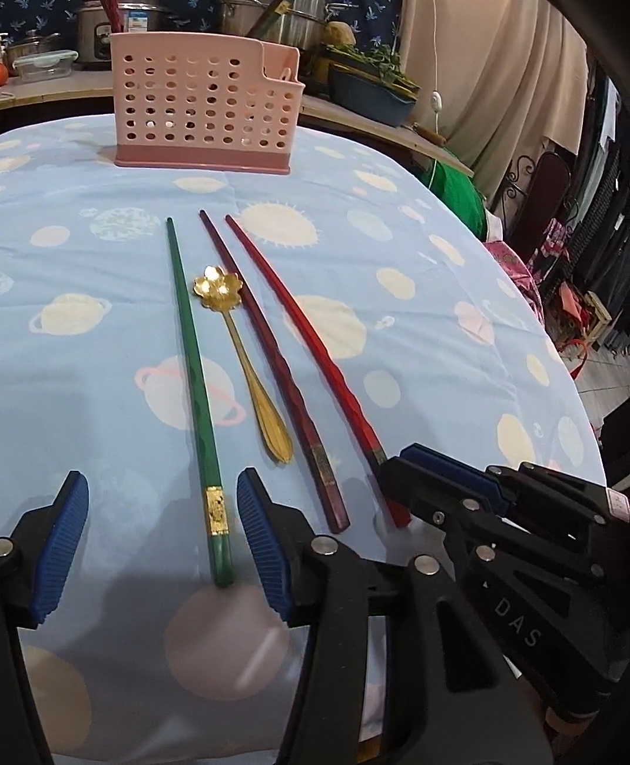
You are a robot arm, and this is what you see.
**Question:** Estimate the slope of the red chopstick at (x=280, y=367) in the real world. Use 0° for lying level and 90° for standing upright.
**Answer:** 1°

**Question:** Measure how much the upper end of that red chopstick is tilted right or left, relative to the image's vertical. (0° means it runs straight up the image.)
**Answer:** Left by 24°

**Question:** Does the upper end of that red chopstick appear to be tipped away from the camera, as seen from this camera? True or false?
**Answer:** True

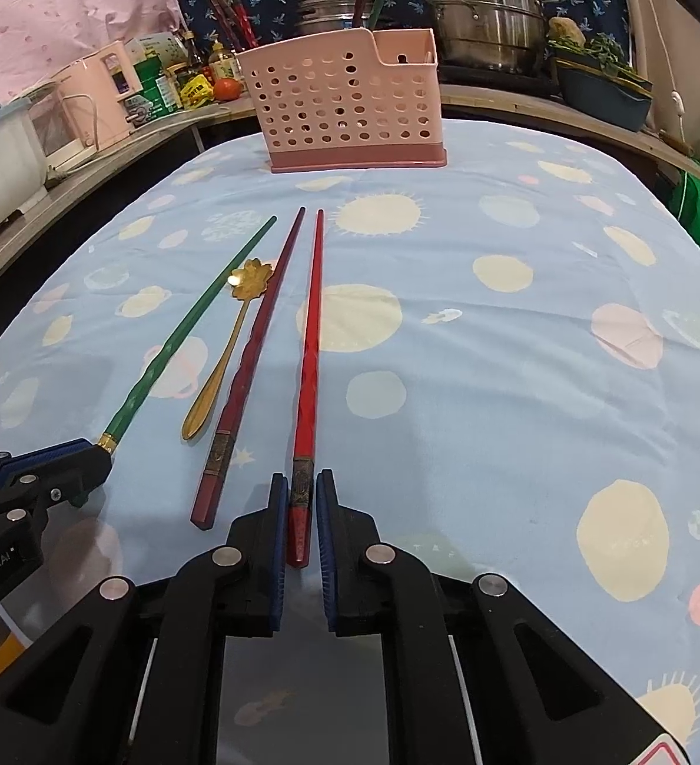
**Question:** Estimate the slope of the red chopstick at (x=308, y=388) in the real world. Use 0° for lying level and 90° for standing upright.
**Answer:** 0°

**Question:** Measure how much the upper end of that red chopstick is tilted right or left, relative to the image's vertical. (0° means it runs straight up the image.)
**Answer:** Right by 4°

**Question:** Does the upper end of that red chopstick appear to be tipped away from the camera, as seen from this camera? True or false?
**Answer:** True

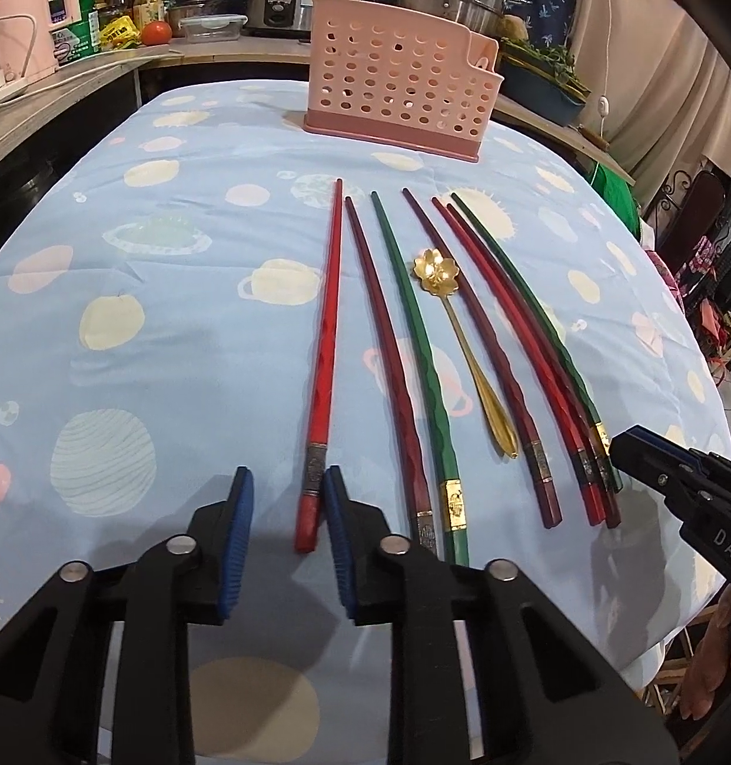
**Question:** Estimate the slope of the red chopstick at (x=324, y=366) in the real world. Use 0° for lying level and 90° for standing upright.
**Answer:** 0°

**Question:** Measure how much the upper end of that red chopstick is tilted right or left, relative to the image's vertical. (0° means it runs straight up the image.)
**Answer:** Right by 5°

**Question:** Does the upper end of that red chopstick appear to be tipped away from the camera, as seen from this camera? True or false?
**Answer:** True

